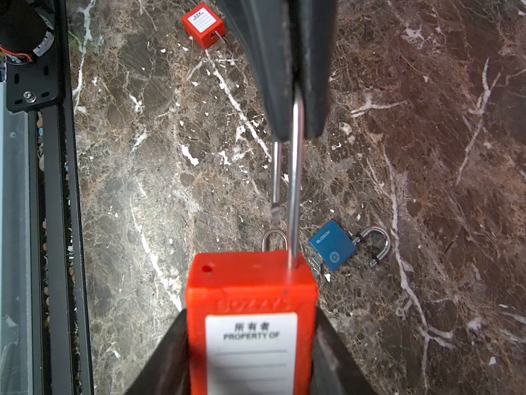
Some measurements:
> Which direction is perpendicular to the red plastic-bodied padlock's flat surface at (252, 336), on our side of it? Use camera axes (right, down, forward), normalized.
[0.12, 0.30, -0.95]
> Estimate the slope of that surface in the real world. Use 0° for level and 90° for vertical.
29°
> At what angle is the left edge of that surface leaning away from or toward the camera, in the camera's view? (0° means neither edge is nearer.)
toward the camera by 6°
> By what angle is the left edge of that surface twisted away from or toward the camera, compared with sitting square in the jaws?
toward the camera by 3°
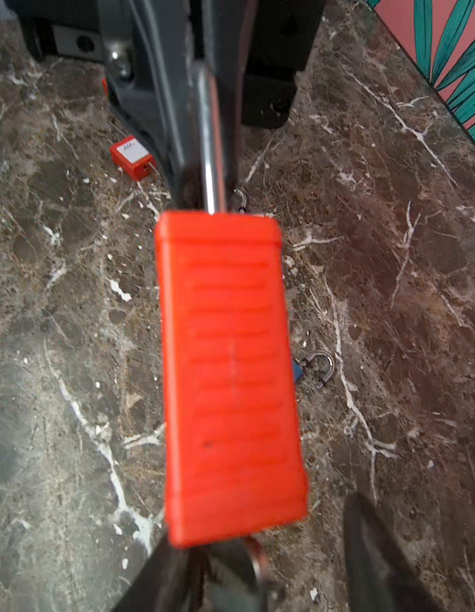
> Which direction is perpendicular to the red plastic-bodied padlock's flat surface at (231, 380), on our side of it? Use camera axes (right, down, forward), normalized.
[0.17, -0.26, -0.95]
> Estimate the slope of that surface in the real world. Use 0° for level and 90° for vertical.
13°
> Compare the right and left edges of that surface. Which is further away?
the right edge
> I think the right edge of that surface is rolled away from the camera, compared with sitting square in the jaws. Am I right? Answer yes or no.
yes
